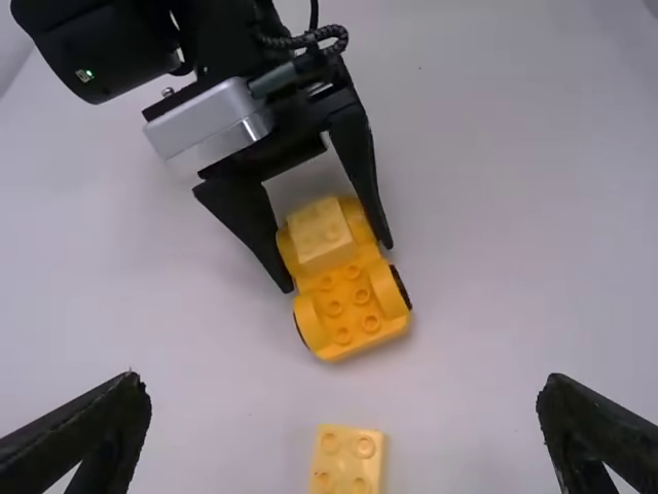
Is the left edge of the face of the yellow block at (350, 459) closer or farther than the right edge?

farther

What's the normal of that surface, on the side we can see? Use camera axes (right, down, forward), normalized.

(-0.24, -0.44, -0.87)

